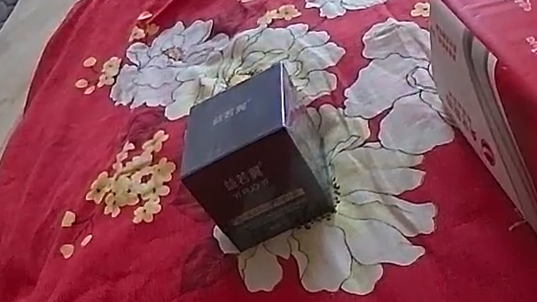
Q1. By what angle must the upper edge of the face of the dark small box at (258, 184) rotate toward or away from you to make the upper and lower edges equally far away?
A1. Turn it 38 degrees away from me.

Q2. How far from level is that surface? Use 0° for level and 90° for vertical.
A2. 81 degrees.

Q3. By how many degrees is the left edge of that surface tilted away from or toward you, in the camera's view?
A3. 1 degree away.

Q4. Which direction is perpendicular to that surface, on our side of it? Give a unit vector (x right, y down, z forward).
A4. (-0.02, 0.57, -0.82)

